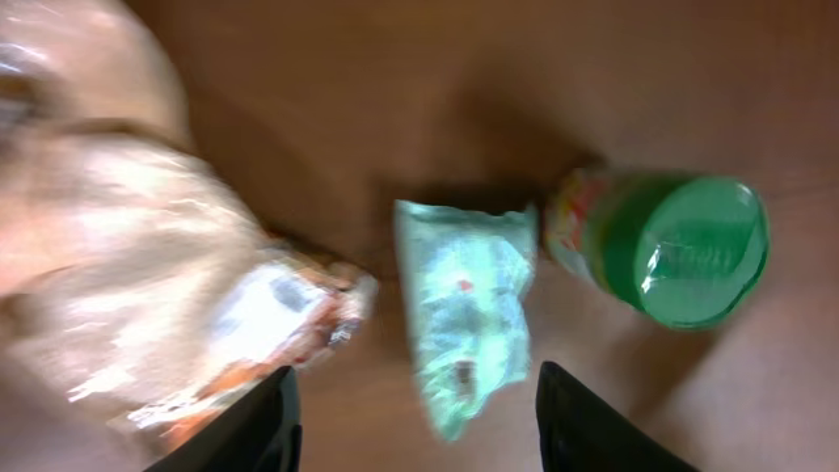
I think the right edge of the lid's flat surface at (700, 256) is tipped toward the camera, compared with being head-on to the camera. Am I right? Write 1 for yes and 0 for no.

0

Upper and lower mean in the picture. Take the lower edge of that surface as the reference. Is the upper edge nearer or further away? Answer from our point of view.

Nearer.

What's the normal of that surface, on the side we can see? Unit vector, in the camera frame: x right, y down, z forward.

(0.17, 0.23, -0.96)

